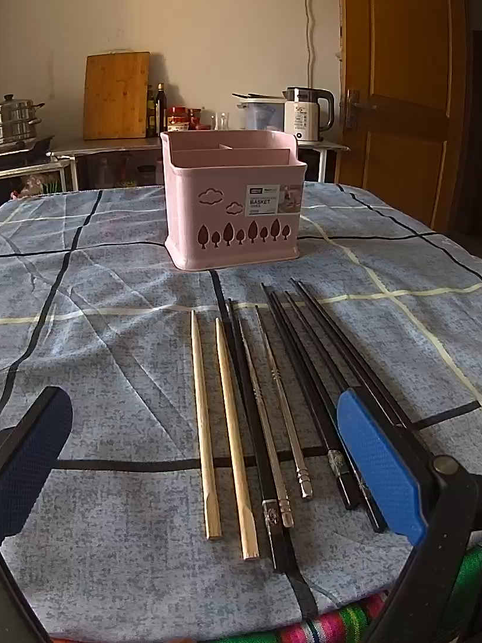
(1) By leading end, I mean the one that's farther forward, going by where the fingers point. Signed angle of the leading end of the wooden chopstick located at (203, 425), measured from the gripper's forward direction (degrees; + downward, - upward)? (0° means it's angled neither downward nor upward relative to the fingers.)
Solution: -13
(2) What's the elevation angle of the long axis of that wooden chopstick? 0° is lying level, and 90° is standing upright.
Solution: 1 degree
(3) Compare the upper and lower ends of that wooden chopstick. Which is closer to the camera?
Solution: lower
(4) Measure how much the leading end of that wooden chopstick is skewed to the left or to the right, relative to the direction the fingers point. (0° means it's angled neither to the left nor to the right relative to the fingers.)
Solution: 4 degrees left
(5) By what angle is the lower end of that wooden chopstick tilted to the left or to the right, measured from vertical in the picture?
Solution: 5 degrees right
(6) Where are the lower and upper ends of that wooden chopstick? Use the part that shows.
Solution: (214, 538) and (193, 310)
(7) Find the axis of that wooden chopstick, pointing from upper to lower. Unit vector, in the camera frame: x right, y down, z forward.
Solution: x=0.15, y=0.55, z=-0.82
